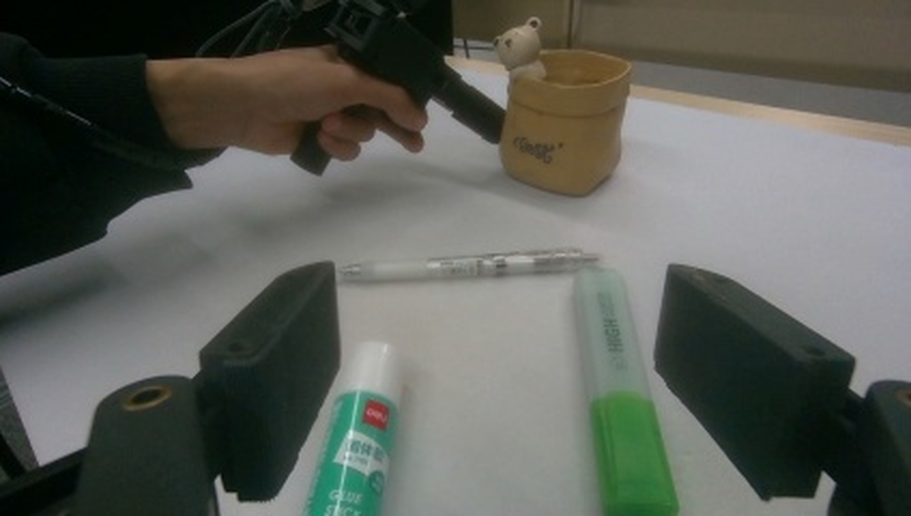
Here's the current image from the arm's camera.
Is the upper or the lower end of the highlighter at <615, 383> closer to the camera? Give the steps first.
Ends: upper <593, 268>; lower <639, 515>
Axis, lower to upper (right, down, forward): x=0.11, y=-0.62, z=0.78
Result: The lower end.
